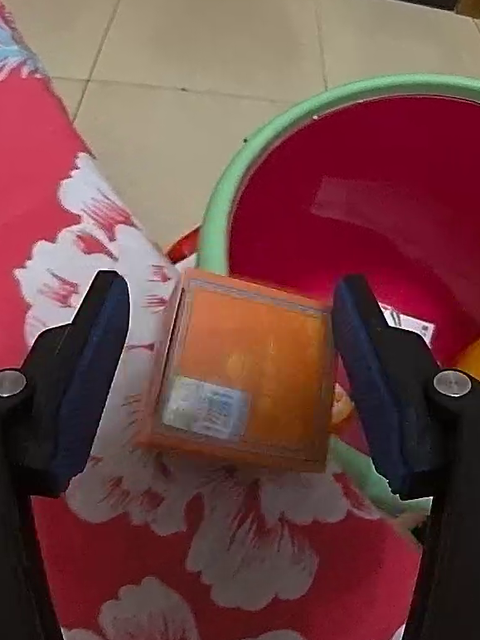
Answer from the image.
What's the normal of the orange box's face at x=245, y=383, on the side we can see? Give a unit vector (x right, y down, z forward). x=0.22, y=-0.24, z=-0.95
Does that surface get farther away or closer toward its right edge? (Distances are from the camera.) Farther away.
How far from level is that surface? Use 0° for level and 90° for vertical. 10°.
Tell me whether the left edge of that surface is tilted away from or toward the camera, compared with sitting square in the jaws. Toward the camera.
